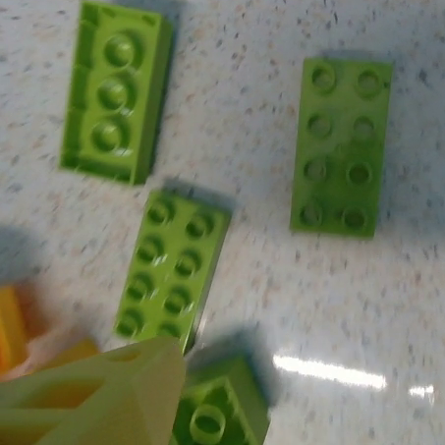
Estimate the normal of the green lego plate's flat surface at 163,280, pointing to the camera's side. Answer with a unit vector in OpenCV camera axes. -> (-0.30, 0.15, -0.94)
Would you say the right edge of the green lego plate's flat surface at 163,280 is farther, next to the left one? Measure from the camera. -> no
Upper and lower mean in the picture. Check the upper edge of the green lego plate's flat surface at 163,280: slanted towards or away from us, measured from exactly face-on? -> towards
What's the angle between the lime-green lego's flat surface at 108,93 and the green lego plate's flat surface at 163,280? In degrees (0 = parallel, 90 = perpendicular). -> 4°
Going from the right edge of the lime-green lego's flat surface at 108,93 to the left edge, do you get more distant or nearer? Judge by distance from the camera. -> more distant
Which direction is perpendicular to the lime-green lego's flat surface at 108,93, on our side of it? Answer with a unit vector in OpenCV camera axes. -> (-0.25, 0.19, -0.95)
